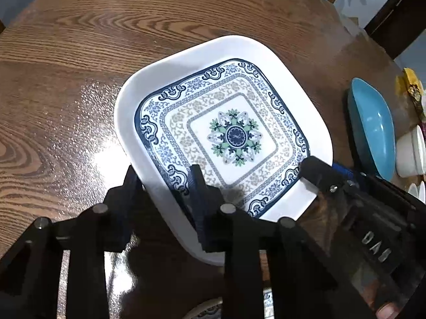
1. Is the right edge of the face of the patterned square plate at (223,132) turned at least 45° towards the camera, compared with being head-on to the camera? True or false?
false
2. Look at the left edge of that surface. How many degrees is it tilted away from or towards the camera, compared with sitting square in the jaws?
3° towards the camera
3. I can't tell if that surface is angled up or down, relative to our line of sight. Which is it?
up
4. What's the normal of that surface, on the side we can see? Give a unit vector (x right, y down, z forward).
(0.29, -0.14, -0.95)
